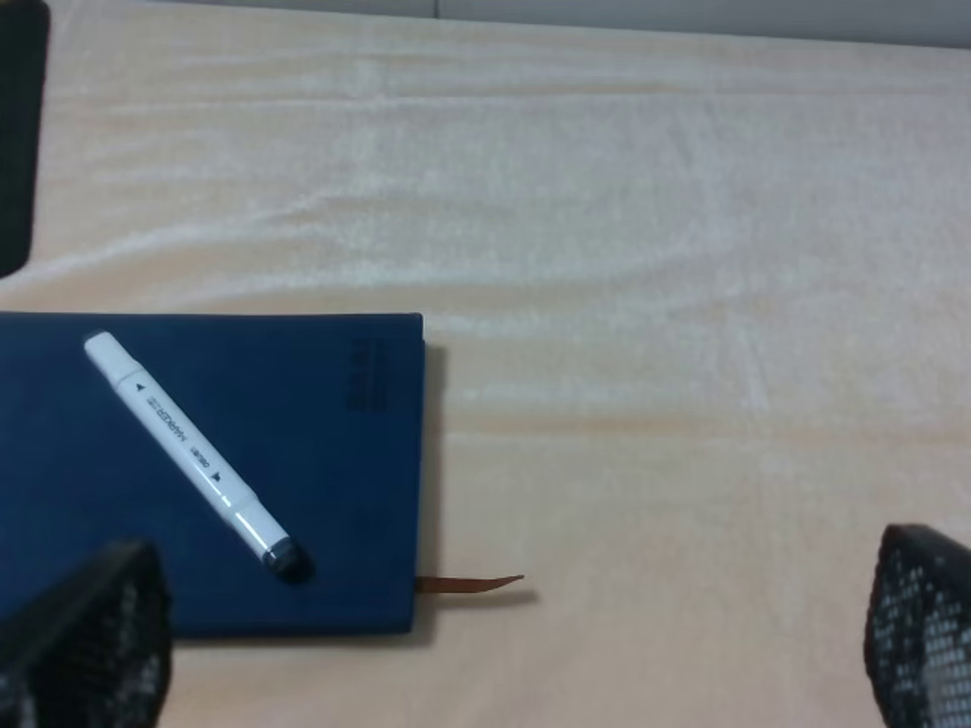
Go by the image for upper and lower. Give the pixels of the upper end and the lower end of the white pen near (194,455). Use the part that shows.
(90,336) and (292,569)

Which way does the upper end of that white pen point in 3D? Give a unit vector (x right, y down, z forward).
[-0.68, -0.59, 0.44]

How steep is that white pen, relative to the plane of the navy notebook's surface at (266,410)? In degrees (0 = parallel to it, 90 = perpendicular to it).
0°

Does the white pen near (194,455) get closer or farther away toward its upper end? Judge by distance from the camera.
farther away

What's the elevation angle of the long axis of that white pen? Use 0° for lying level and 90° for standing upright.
1°

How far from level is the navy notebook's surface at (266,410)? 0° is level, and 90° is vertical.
2°

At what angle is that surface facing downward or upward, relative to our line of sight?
34° up

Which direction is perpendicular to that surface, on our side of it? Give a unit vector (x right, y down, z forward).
[0.00, -0.59, -0.81]

